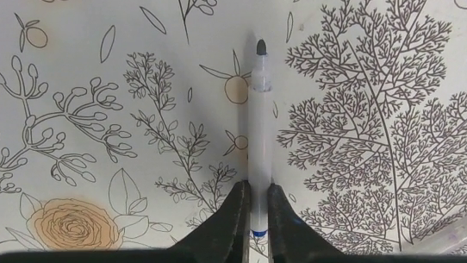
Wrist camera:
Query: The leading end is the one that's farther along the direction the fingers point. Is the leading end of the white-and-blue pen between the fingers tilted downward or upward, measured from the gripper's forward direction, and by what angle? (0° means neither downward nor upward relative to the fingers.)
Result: 70 degrees up
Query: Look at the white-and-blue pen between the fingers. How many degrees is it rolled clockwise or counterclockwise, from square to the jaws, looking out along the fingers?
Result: 0 degrees
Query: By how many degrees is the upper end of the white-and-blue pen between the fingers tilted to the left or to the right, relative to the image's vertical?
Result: 0 degrees
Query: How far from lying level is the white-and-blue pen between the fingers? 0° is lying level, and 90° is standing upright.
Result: 1 degree
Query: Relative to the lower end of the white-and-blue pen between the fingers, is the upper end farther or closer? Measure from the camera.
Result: closer
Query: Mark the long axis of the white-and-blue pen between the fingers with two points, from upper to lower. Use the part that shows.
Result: (260,40) and (259,236)
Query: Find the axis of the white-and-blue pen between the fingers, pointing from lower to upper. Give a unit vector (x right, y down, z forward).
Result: [-0.03, -0.89, -0.45]
